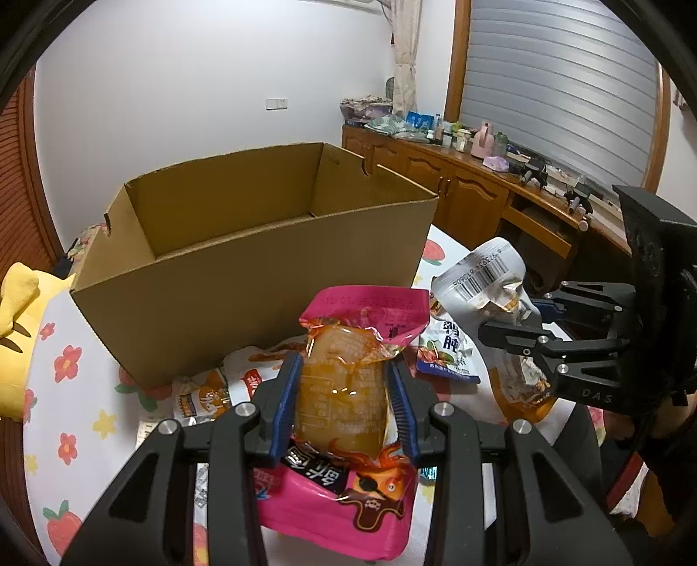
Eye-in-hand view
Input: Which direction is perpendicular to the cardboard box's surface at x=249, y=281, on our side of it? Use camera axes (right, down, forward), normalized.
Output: [0.52, 0.63, -0.58]
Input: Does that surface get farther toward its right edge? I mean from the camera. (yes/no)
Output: Yes
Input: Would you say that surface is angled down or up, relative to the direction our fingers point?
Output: Down
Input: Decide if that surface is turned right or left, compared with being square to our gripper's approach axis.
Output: Right
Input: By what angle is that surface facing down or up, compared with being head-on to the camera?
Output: Down by 40 degrees
